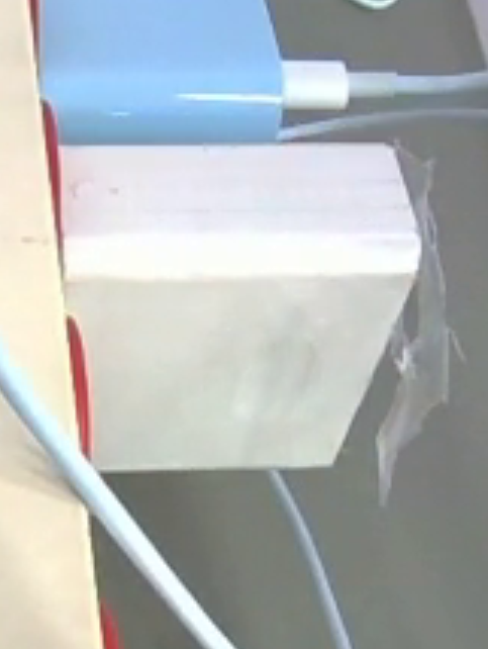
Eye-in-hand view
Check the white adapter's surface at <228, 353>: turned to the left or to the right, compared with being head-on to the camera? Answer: To the right
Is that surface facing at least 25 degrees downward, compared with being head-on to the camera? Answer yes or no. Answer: Yes
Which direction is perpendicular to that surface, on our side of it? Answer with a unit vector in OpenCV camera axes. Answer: [0.18, 0.71, -0.68]
